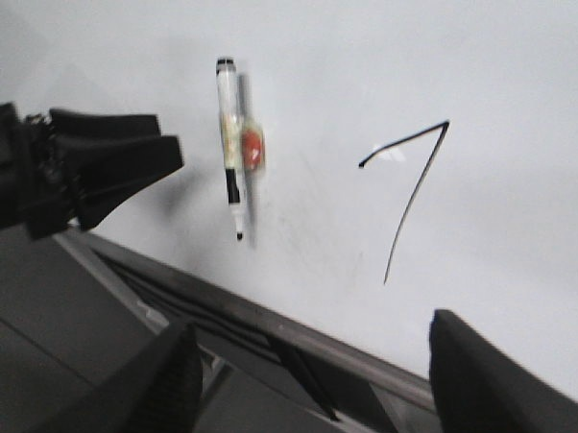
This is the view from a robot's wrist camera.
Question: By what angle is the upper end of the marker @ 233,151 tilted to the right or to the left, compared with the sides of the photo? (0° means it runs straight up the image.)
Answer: To the left by 5 deg

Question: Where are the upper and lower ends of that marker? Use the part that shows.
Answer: 224,57 and 240,239

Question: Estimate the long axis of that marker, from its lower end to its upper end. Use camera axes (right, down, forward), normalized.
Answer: x=-0.07, y=-0.99, z=-0.13

